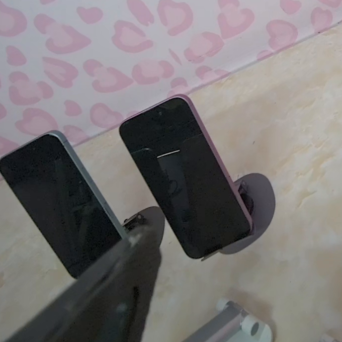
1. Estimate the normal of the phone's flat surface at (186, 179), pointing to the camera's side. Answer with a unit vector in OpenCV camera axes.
(-0.33, 0.45, -0.83)
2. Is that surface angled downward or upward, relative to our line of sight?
downward
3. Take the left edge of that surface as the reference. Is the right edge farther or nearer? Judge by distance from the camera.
nearer
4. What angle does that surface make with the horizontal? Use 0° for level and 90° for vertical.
65 deg
